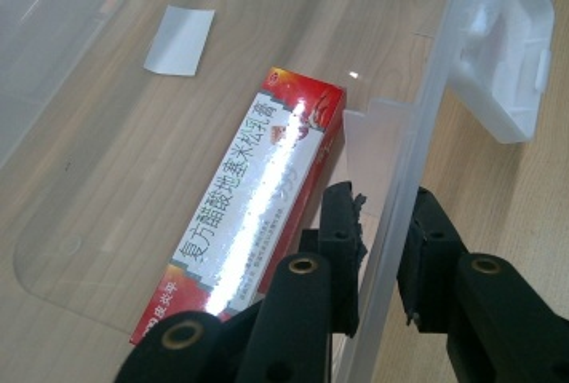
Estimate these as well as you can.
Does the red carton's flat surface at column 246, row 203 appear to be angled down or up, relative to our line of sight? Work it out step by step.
Normal (right, down, forward): x=-0.15, y=-0.28, z=-0.95
Result: up
